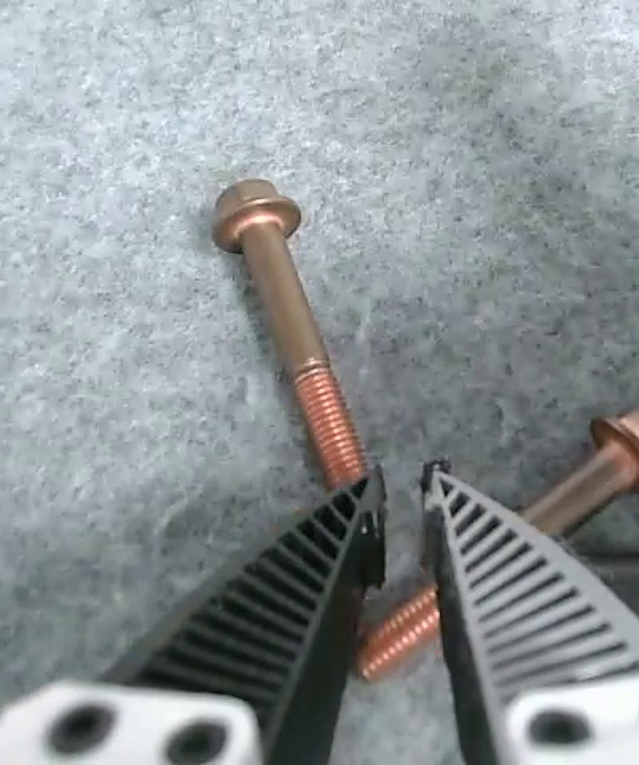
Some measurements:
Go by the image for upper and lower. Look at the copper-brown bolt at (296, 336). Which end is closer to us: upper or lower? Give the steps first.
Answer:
Ends: upper (239, 182); lower (350, 482)
Axis, lower to upper (right, down, forward): x=-0.32, y=-0.88, z=0.34
Result: lower
